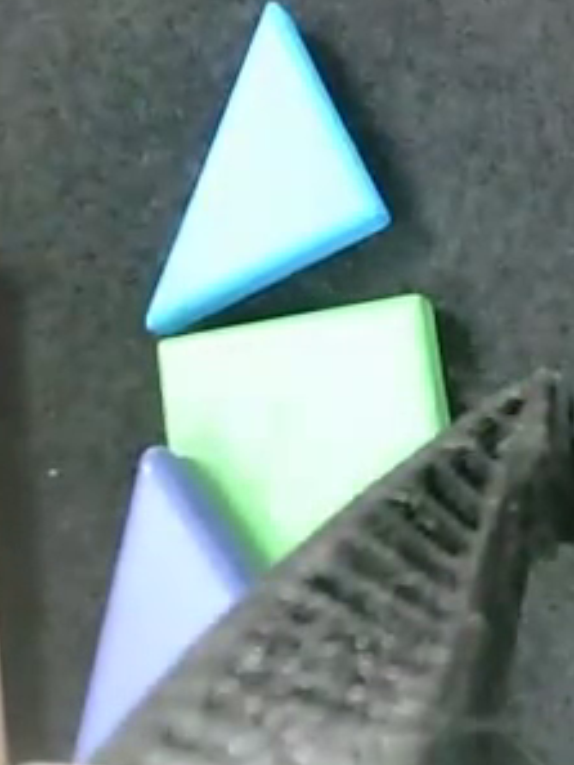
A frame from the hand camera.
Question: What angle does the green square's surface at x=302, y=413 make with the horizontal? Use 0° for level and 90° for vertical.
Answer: 3 degrees

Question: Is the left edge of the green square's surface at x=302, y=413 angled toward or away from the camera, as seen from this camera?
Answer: away

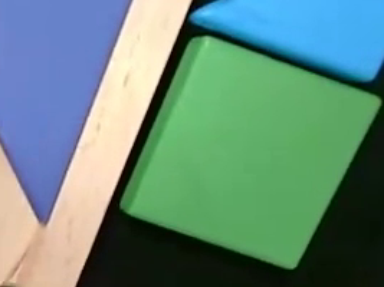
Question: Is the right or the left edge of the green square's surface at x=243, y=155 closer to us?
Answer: left

